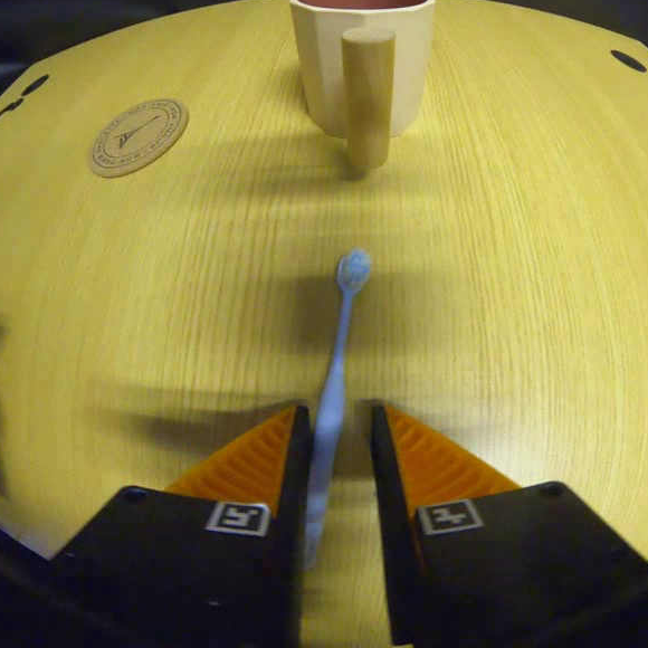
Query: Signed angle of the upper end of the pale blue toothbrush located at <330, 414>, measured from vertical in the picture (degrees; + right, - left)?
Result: 8
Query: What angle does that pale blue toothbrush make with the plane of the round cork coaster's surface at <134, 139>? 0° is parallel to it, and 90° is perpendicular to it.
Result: 4°.
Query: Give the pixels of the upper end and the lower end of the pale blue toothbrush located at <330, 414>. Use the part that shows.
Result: <353, 248> and <305, 571>
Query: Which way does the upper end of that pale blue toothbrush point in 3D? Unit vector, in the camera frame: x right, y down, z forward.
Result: [0.13, -0.96, 0.26]
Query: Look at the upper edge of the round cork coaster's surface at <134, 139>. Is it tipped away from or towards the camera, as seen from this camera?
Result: Away.
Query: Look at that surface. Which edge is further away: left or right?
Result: Left.
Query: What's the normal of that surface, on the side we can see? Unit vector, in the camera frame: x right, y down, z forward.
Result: [-0.08, -0.21, -0.98]
